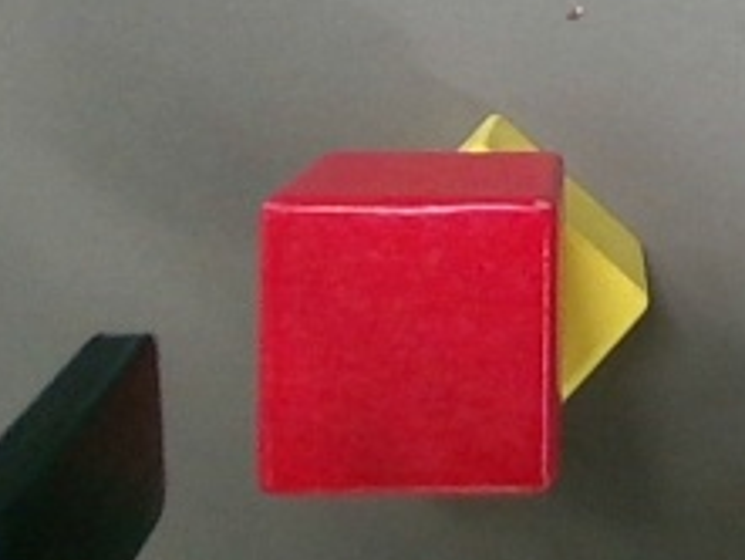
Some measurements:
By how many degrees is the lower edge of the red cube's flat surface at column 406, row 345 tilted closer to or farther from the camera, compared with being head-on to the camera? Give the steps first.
Normal (right, down, forward): [-0.16, 0.25, -0.95]
Result: Farther from the camera by 17 deg.
